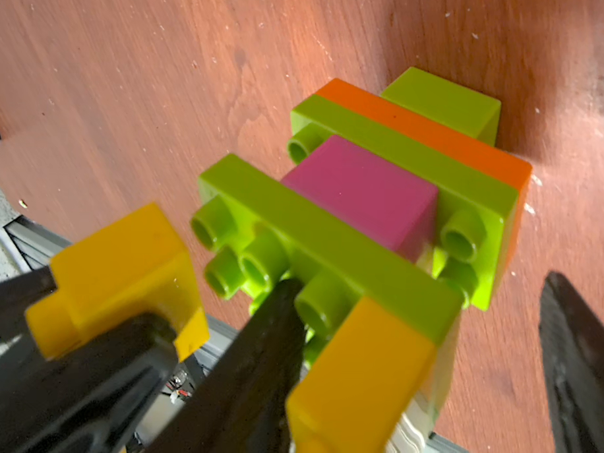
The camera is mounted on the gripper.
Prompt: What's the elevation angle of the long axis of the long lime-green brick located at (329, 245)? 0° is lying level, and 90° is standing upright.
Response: 1 deg.

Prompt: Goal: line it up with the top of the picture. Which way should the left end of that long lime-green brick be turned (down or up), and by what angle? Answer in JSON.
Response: {"turn": "down", "degrees": 31}

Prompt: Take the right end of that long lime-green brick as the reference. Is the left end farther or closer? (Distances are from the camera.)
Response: Farther.

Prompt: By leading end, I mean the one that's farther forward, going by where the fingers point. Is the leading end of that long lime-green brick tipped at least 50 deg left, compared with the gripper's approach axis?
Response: Yes.

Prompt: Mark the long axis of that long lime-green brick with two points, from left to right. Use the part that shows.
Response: (204, 170) and (455, 321)

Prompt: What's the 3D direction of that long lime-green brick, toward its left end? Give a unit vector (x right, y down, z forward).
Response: [-0.75, -0.43, 0.50]

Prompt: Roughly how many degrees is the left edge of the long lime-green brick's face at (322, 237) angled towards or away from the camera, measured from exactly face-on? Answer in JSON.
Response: {"direction": "away", "degrees": 8}

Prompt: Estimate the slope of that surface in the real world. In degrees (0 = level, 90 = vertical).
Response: 86 deg.

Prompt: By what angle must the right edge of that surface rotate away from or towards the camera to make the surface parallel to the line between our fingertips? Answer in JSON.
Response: {"turn": "towards", "degrees": 2}

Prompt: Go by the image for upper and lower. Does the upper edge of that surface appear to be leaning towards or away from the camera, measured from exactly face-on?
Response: Away.

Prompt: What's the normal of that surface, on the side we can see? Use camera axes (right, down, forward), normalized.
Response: [-0.15, -0.60, -0.79]

